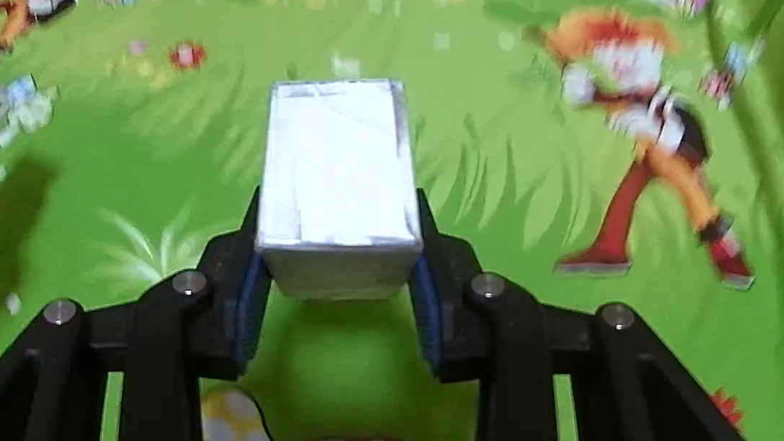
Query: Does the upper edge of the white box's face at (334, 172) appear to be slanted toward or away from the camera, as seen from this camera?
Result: Away from the camera.
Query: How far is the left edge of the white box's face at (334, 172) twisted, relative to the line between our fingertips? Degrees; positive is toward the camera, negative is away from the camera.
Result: -2
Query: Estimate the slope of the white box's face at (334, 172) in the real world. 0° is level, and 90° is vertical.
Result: 15 degrees.
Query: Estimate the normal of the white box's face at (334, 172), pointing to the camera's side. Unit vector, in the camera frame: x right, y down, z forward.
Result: (0.07, -0.35, -0.93)
